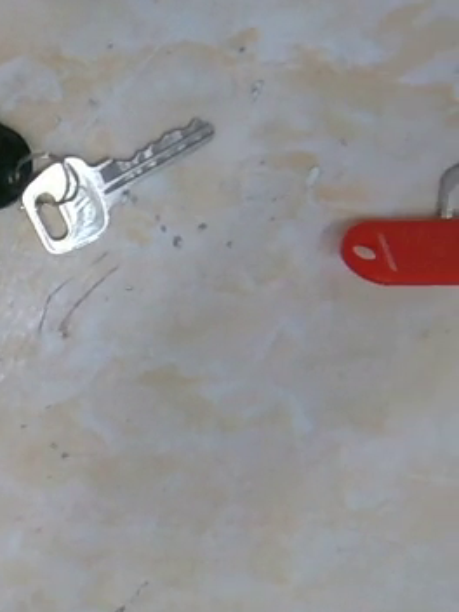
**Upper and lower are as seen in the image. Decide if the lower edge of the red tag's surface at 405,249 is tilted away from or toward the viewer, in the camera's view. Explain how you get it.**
Normal (right, down, forward): [0.29, -0.54, -0.79]
Result: toward the viewer

